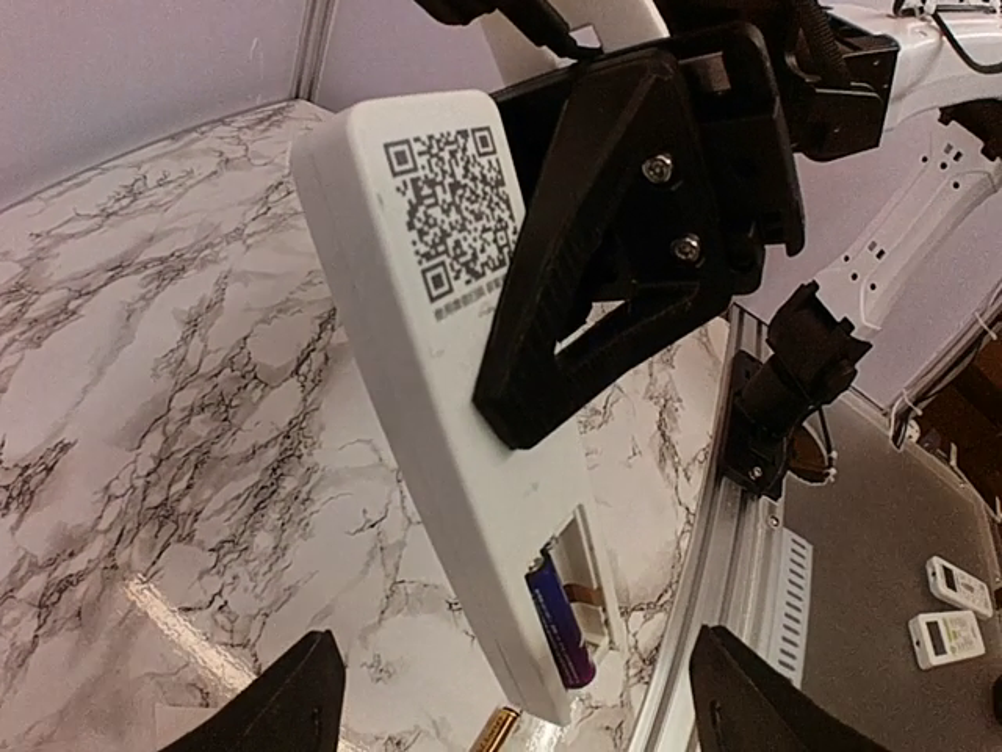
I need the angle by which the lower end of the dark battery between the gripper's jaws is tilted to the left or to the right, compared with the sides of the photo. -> 21 deg to the right.
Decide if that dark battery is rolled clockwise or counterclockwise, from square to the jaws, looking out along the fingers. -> Counterclockwise.
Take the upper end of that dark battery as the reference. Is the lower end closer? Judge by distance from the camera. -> No.
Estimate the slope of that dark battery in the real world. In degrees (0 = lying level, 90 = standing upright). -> 48 deg.
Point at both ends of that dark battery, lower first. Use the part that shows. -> (x=583, y=686) and (x=532, y=554)
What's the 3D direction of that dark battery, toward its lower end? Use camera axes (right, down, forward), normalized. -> (0.30, 0.89, 0.36)
